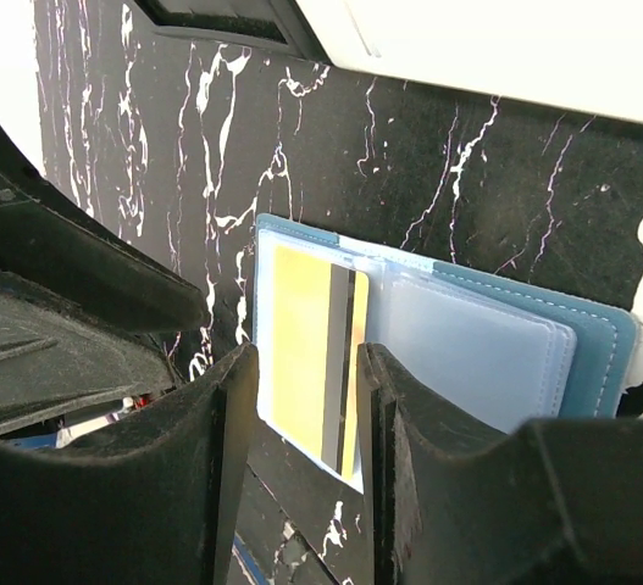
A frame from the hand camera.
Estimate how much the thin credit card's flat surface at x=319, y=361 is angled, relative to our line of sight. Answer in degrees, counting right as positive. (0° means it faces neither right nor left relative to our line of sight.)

-53

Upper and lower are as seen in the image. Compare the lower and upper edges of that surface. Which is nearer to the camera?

The upper edge

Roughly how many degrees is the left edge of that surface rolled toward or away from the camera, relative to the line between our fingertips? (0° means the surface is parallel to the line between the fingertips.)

Away from the camera by 50°

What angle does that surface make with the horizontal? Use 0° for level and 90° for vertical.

1°

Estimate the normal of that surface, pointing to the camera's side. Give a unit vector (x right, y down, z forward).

[-0.77, 0.17, -0.62]

